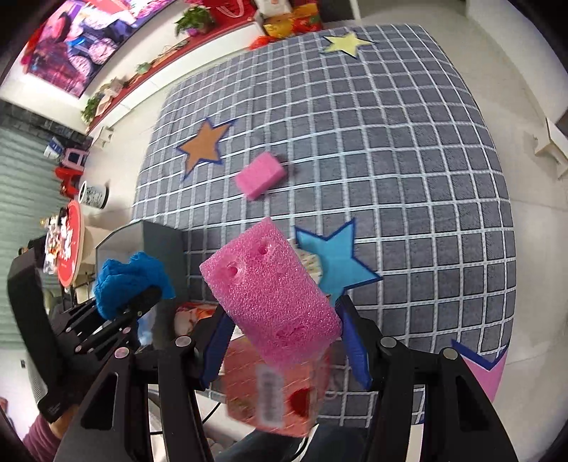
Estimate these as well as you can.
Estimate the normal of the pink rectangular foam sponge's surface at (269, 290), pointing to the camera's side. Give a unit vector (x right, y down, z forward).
[0.00, -0.23, -0.97]
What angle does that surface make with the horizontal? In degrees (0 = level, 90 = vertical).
21°.
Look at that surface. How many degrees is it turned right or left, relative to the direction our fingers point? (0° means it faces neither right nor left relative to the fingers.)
0°.
